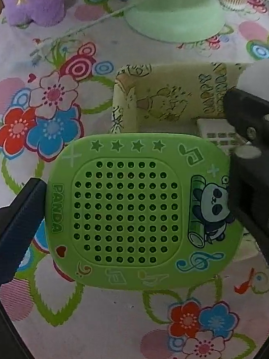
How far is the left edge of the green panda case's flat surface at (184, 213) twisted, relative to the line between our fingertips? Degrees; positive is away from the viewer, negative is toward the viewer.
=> 1
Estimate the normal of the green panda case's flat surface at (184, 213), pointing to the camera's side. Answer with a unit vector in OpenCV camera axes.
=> x=-0.04, y=-0.10, z=-0.99
